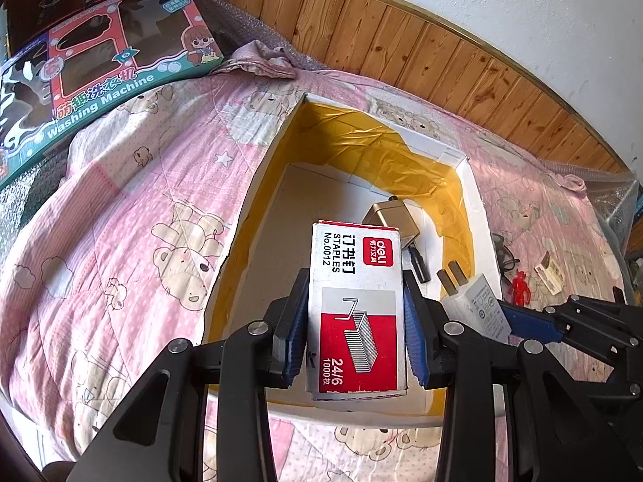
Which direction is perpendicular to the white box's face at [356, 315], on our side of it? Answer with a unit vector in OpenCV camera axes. [0.09, -0.38, -0.92]
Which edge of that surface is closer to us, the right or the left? the left edge
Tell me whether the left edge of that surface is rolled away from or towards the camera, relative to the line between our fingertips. towards the camera
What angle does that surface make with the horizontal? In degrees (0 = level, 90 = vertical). 11°
